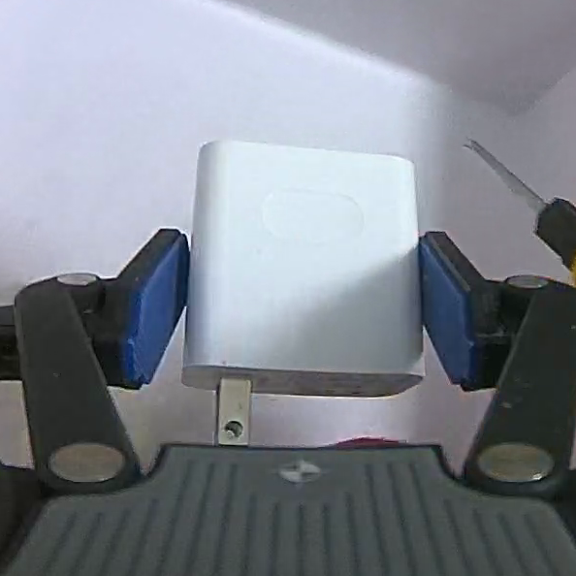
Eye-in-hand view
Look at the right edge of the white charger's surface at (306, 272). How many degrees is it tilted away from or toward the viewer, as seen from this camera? away by 8 degrees
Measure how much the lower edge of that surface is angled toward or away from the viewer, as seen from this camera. toward by 18 degrees
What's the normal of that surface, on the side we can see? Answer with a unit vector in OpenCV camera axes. x=0.11, y=-0.29, z=-0.95
